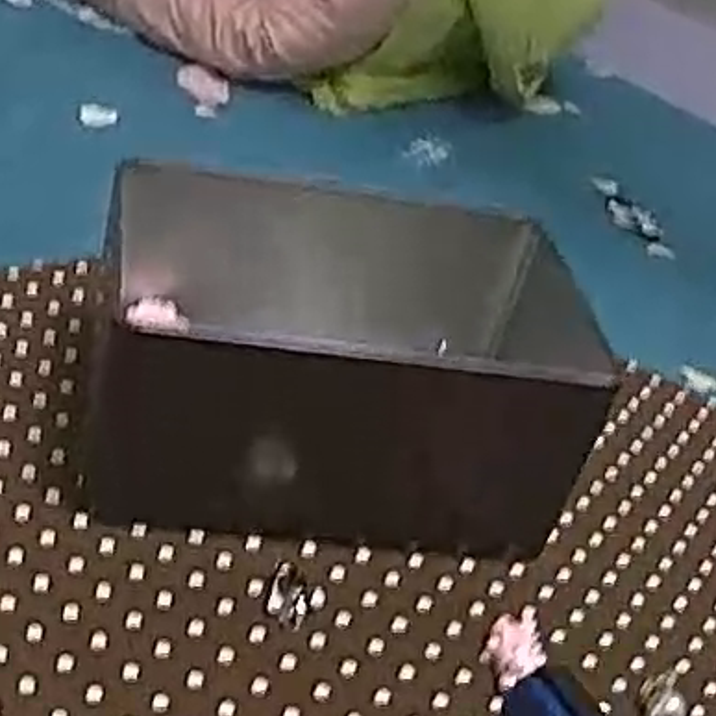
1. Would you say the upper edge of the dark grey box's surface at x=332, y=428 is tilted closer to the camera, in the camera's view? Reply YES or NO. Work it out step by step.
Normal (right, down, forward): x=0.15, y=0.59, z=-0.79
Result: YES
